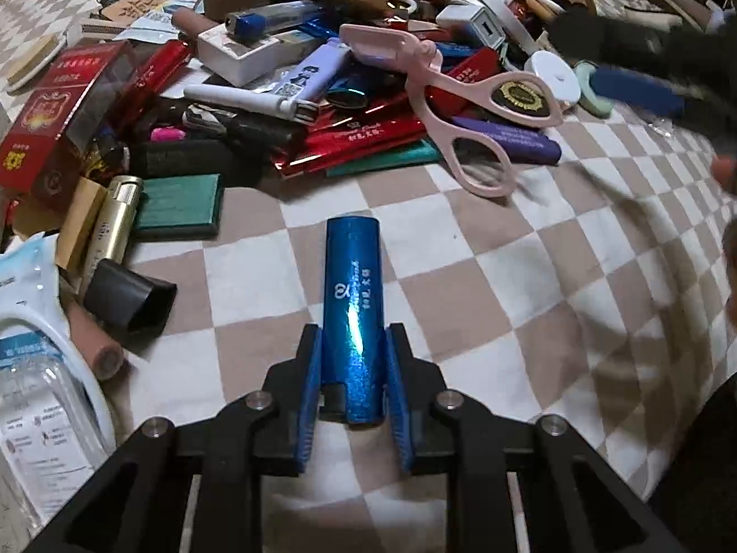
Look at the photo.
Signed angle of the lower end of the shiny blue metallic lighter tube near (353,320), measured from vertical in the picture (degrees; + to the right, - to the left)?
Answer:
2
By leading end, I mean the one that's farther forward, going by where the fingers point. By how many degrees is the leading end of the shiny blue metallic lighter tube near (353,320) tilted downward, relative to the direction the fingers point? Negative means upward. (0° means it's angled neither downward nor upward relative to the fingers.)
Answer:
-47
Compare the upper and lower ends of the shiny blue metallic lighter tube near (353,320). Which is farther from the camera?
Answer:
upper
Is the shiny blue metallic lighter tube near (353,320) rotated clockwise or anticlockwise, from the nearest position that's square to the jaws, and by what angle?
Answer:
anticlockwise by 2°
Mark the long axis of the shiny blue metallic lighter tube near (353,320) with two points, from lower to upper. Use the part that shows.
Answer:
(356,423) and (349,216)
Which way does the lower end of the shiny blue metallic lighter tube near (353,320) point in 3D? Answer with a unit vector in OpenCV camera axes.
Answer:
(0.05, 0.92, -0.38)
